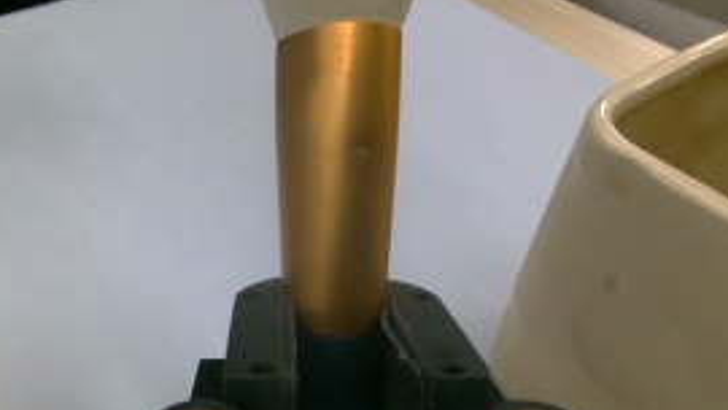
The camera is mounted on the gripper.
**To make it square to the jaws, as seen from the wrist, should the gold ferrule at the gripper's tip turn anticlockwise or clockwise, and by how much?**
0°.

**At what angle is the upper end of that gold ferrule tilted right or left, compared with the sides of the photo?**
Right by 2°.

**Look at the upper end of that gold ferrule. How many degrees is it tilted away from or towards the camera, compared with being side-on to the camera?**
Towards by 8°.

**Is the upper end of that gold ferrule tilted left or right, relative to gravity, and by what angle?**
0°.

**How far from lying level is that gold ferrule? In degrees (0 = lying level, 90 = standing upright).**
57°.

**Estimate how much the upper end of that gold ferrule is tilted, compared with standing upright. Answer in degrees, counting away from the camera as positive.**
33

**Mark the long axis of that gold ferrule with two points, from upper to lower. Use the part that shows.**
[345, 22] and [333, 335]

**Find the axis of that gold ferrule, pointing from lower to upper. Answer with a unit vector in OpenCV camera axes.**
(0.04, -0.99, -0.16)

